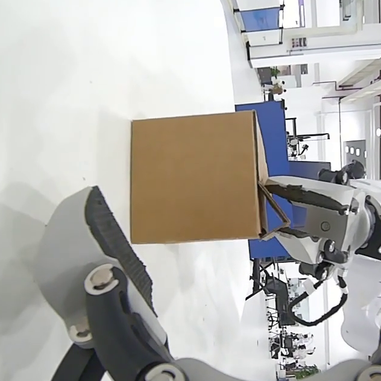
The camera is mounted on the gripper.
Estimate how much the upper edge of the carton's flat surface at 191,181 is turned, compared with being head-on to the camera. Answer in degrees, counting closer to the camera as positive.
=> -9
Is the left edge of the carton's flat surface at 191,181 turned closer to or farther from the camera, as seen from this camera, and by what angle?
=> Farther from the camera by 18 degrees.
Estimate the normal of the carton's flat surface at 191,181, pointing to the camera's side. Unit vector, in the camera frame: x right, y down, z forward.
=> [-0.32, -0.12, -0.94]
